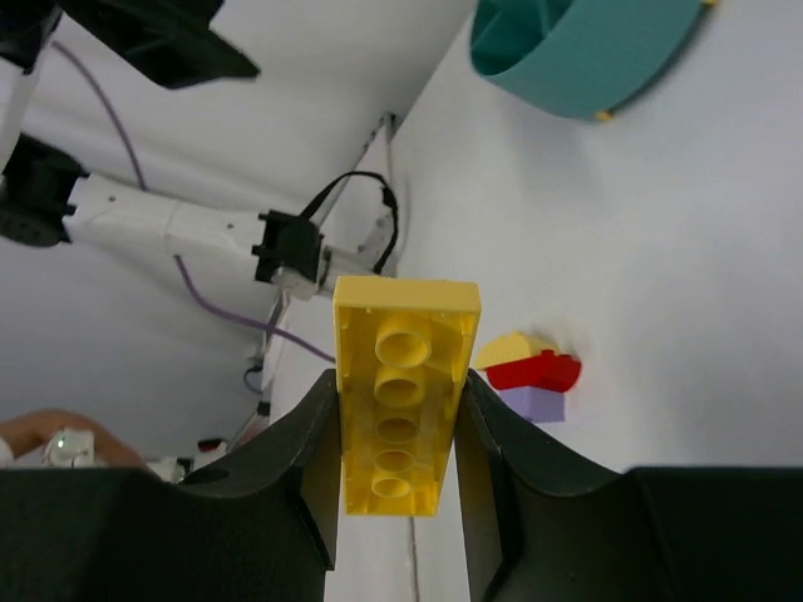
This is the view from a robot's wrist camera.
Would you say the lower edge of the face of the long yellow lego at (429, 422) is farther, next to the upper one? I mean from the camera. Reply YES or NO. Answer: YES
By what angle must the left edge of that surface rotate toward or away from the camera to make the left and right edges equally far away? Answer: turn it away from the camera by 4°
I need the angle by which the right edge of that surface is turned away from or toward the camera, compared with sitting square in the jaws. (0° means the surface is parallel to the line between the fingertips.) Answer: 0°
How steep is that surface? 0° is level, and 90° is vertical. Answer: 80°
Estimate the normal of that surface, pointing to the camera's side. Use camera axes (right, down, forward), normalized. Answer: (0.00, 0.61, -0.79)
